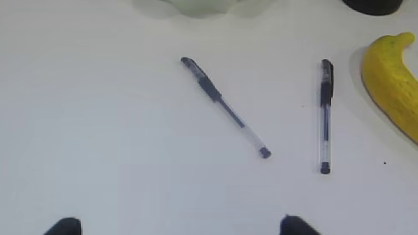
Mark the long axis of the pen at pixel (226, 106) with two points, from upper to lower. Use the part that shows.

(183, 57) and (269, 156)

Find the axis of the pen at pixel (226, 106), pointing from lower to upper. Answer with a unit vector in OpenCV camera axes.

x=-0.58, y=-0.70, z=0.42

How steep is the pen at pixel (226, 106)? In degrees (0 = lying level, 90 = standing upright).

4 deg.

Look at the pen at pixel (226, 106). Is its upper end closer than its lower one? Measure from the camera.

No.

